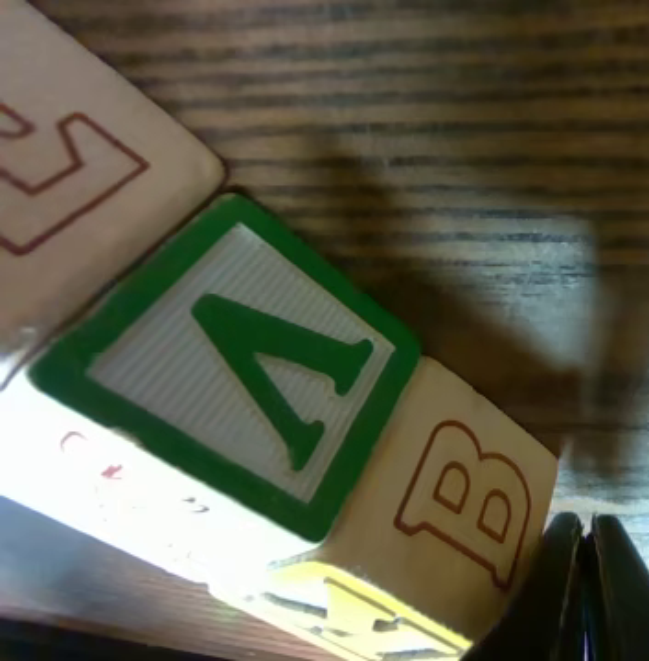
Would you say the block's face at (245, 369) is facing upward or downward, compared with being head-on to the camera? up
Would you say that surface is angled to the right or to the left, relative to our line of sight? right
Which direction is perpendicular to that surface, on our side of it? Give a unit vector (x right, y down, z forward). (0.43, -0.27, -0.86)
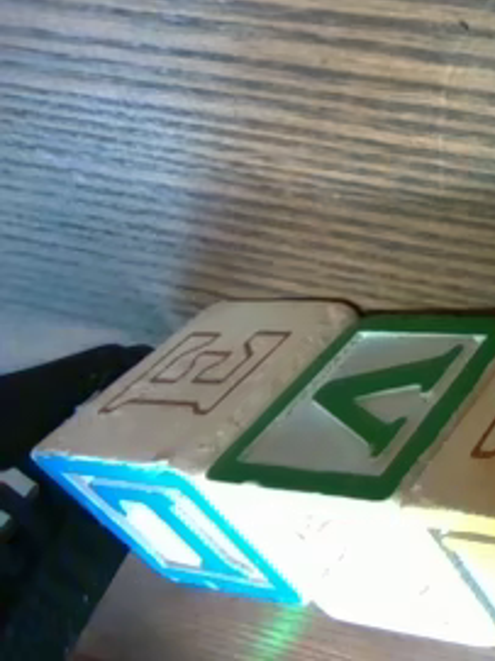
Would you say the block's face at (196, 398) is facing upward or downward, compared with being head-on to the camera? up
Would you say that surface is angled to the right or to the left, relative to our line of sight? left
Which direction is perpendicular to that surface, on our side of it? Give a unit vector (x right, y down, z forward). (-0.50, -0.74, -0.46)
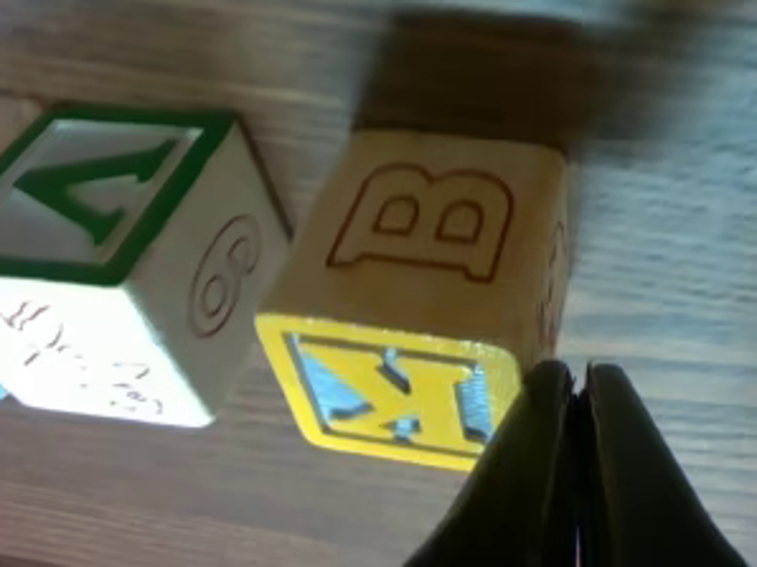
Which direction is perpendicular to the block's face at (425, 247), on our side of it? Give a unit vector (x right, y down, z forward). (-0.18, -0.56, -0.81)
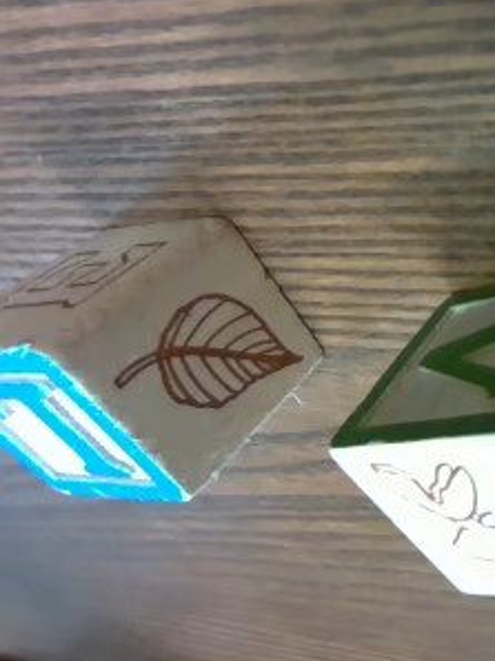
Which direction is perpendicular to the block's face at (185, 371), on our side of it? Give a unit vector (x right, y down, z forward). (0.61, -0.04, -0.79)
